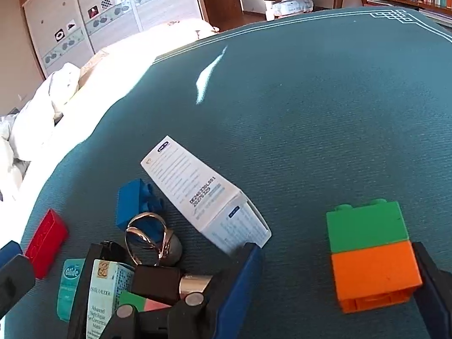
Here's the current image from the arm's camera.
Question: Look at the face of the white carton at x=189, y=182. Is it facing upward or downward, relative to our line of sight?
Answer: Up.

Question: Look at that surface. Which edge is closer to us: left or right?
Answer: Right.

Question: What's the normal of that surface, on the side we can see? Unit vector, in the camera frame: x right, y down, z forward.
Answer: (-0.42, -0.59, -0.68)

